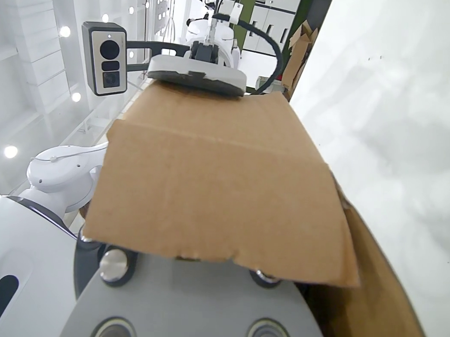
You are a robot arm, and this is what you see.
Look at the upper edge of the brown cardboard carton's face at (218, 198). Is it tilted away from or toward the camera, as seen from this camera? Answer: away from the camera
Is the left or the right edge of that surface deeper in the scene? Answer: the right edge
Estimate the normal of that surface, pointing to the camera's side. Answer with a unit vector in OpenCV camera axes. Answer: (0.19, -0.30, -0.94)
